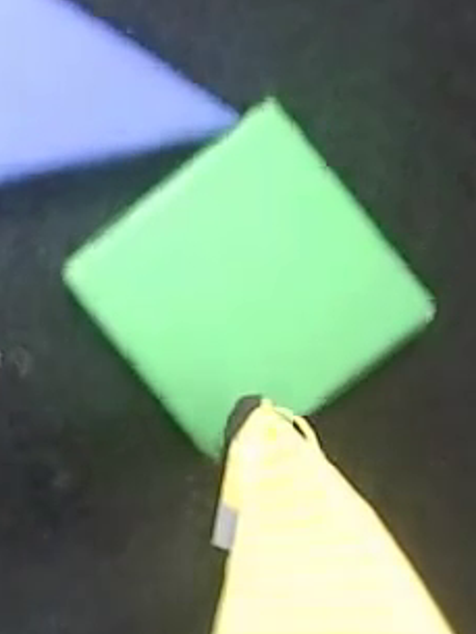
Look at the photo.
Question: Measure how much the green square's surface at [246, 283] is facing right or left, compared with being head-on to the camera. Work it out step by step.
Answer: Normal (right, down, forward): x=0.27, y=0.13, z=-0.95
Result: 16° right.

